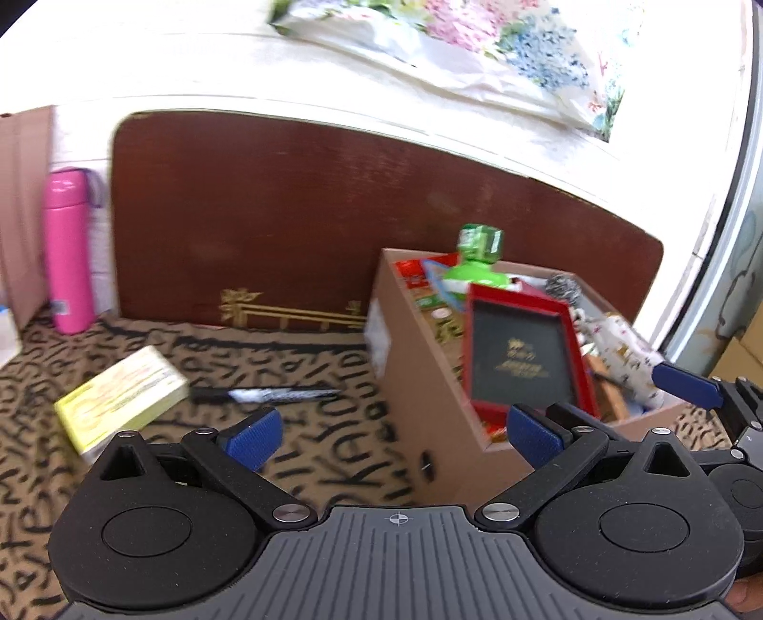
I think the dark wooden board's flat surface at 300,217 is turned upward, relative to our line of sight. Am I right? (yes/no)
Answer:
no
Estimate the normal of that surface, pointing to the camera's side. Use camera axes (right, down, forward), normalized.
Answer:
(0.18, 0.49, -0.85)
